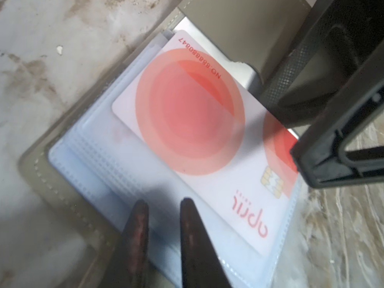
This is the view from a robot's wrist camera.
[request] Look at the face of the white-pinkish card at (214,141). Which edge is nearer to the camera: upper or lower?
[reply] lower
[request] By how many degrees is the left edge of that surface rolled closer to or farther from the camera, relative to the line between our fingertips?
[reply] 20° closer
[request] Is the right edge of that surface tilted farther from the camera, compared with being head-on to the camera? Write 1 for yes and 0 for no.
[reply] 1
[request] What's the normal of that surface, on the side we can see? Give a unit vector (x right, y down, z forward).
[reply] [0.44, -0.12, -0.89]
